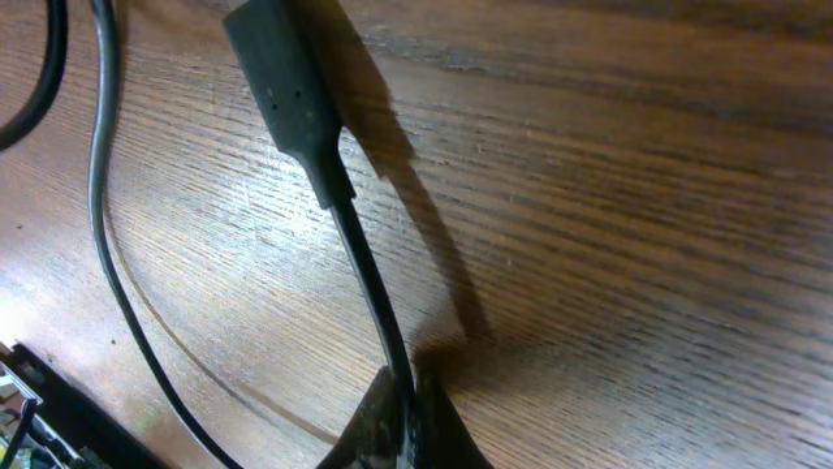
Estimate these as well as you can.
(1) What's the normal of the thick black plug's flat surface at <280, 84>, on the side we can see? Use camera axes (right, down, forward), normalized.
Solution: [-0.50, 0.34, -0.79]
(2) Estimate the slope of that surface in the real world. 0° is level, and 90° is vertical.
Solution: 6 degrees
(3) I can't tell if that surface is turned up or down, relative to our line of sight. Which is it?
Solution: Down
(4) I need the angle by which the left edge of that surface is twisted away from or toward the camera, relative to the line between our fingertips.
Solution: Away by 30 degrees
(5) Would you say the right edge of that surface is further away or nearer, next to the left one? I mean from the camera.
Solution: Nearer
